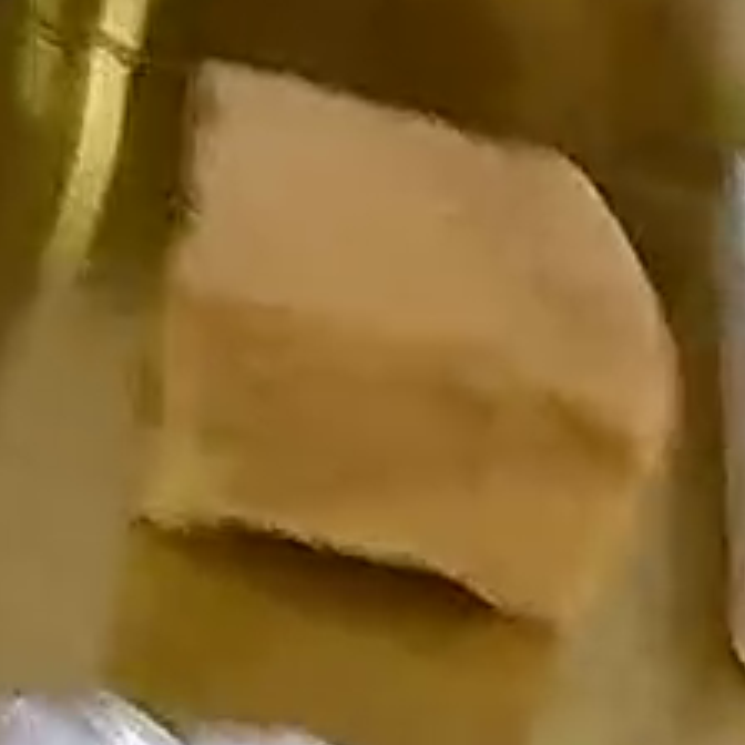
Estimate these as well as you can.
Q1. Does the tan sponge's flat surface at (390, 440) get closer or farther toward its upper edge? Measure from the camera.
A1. closer

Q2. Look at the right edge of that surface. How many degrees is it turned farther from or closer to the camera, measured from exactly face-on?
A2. farther by 1 degree

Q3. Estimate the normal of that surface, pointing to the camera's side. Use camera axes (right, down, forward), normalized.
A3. x=0.01, y=0.40, z=-0.92

